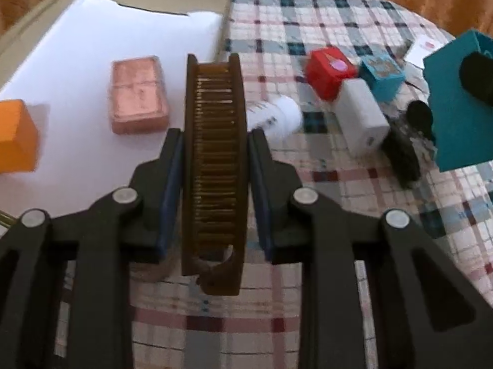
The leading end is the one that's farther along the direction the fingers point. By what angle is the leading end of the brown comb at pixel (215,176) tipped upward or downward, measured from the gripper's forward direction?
upward by 41°
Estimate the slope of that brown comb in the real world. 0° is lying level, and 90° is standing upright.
16°
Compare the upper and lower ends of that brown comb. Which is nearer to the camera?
the lower end
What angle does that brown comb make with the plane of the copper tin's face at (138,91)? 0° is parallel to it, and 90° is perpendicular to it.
17°
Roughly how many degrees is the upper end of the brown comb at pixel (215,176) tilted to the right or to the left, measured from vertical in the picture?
to the left by 1°
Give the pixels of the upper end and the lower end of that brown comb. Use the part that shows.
(212,54) and (217,296)
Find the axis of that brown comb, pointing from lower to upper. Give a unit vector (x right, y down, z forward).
x=-0.06, y=-0.98, z=0.18
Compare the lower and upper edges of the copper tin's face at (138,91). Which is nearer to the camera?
the lower edge
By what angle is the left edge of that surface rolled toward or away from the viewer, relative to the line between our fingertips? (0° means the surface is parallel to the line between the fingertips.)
toward the viewer by 1°
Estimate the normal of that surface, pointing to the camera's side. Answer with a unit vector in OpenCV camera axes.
x=0.11, y=-0.47, z=-0.88
